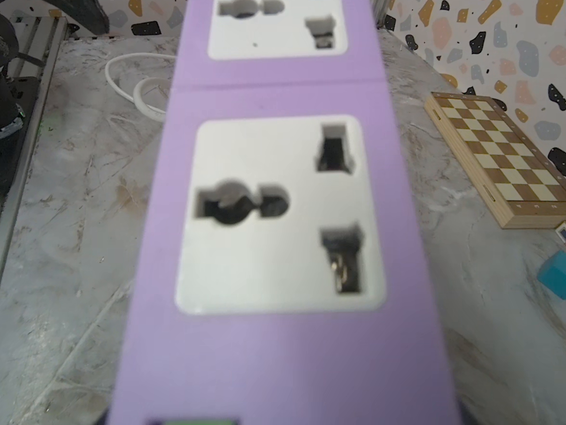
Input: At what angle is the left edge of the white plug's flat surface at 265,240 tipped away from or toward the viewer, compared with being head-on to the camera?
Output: 8 deg away from the viewer
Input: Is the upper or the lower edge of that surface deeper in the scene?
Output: The upper edge
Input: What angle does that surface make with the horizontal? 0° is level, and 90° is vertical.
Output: 22 deg
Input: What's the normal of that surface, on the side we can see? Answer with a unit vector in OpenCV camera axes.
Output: x=-0.08, y=-0.31, z=-0.95
